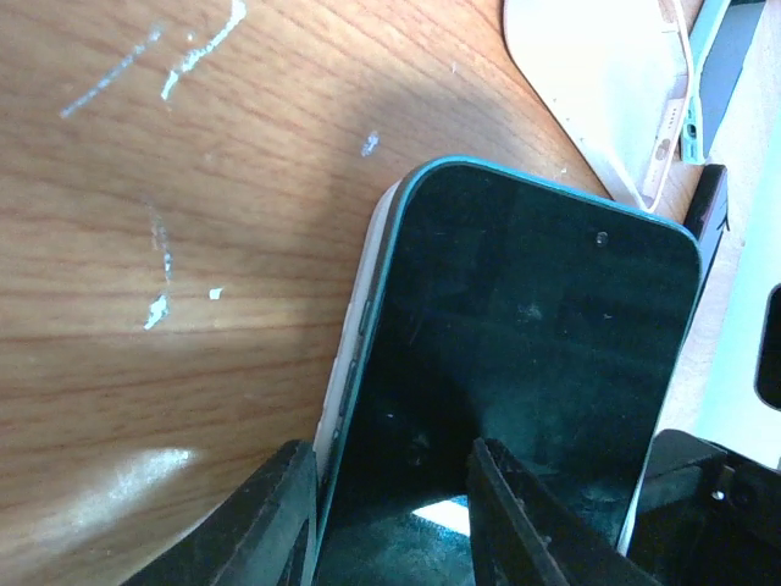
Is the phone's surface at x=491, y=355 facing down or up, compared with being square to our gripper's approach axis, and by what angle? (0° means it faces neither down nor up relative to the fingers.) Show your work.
Normal (right, down, forward): (0.30, 0.17, -0.94)
Fingers: (0.00, -0.42, 0.91)
Result: 14° up
